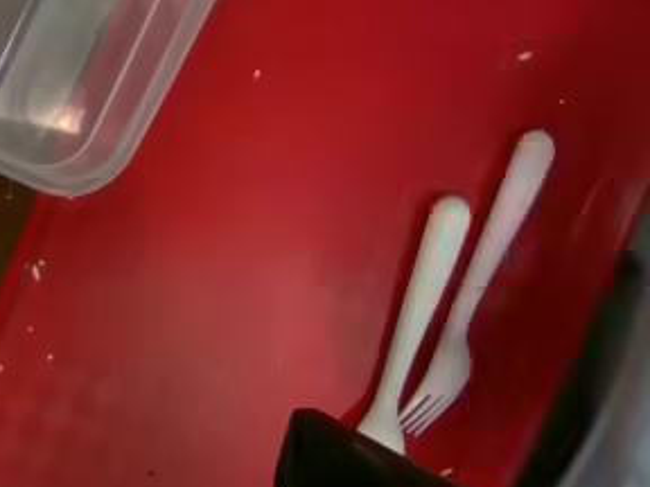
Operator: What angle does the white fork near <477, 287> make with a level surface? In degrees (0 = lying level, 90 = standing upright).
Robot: 2°.
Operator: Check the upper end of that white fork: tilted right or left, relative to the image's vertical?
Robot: Right.
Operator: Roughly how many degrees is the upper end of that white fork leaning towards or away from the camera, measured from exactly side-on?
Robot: 6° away.
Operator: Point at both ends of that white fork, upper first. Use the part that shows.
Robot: <539, 131> and <417, 437>
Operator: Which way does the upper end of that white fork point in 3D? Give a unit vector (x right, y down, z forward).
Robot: x=0.34, y=-0.93, z=0.10
